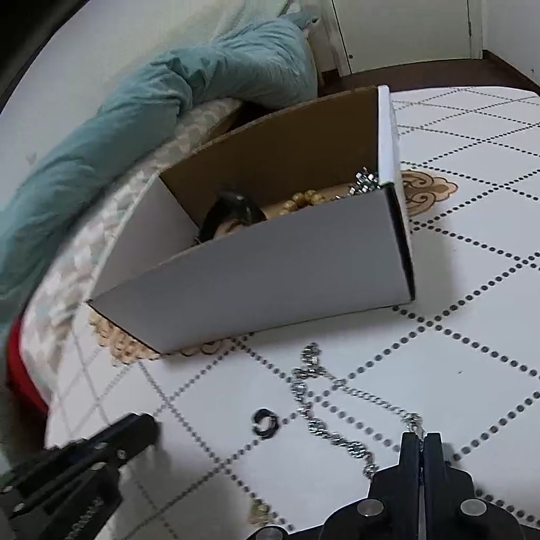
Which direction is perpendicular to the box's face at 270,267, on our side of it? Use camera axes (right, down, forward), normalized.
[-0.13, 0.76, -0.63]
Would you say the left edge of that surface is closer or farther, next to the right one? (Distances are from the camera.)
farther
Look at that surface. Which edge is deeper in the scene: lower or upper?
lower
